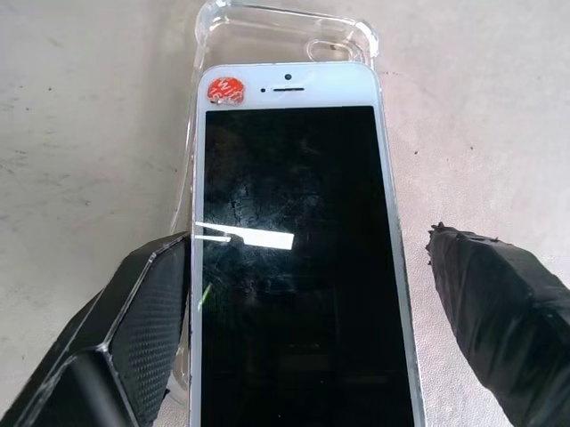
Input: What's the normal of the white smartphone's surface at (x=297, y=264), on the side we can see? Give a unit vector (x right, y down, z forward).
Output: (0.07, -0.31, -0.95)
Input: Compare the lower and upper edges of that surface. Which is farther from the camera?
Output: upper
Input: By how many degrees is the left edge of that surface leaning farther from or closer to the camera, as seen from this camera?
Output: closer by 6°
